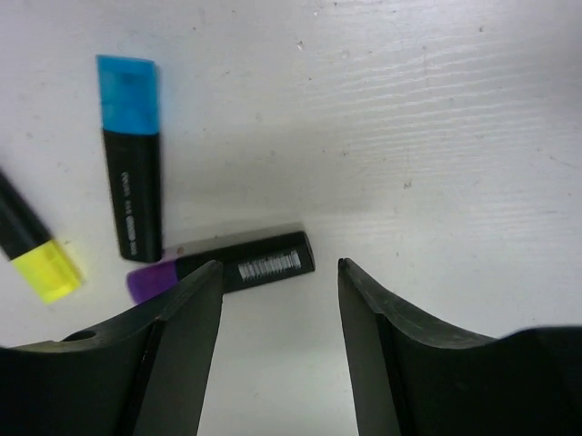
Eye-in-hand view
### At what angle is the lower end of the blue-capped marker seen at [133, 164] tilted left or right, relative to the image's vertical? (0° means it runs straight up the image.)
5° right.

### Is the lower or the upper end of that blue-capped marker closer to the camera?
Upper.

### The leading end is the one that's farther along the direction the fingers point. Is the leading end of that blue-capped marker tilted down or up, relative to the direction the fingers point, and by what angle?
67° up.

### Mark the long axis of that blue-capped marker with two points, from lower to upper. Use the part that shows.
[142, 262] and [124, 57]

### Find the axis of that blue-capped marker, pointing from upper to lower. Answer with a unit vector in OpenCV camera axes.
x=-0.11, y=0.89, z=0.44

